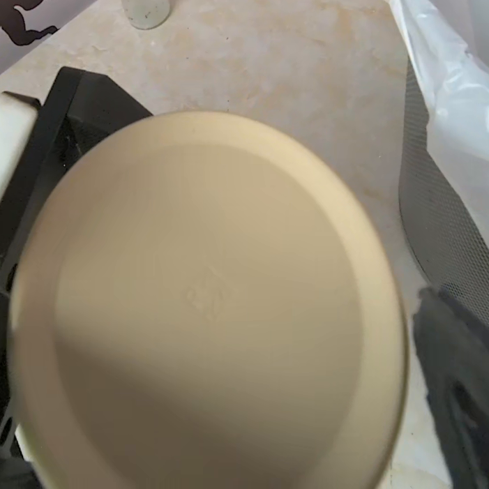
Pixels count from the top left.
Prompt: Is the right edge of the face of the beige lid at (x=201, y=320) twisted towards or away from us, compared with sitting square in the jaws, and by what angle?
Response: Away from us by 4 degrees.

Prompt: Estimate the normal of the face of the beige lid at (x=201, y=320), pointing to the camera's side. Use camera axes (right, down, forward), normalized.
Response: x=0.17, y=-0.19, z=-0.97

